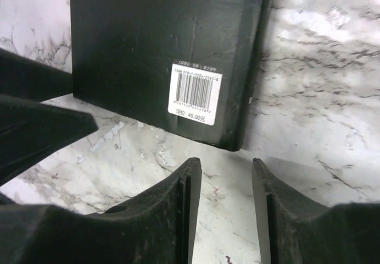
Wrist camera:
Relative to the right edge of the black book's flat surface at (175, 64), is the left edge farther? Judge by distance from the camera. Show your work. Normal (right, down, forward): [-0.56, 0.19, -0.81]
Result: Yes.
